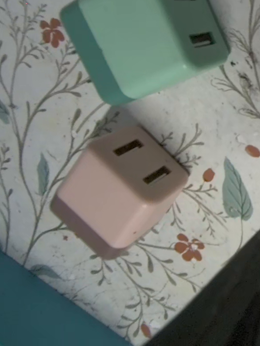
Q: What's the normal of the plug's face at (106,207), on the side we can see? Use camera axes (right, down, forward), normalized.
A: [-0.68, 0.43, -0.60]
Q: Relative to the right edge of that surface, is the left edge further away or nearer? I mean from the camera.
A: Further away
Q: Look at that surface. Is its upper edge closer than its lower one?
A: Yep
